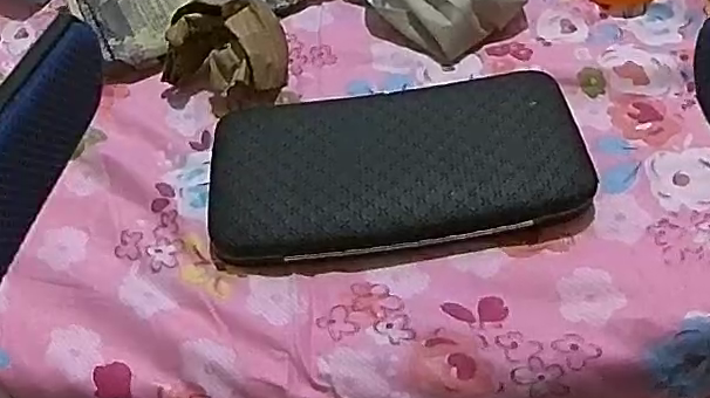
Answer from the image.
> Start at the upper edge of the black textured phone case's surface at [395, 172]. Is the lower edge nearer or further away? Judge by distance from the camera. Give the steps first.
Normal (right, down, forward): x=-0.09, y=-0.56, z=-0.82
Result: Nearer
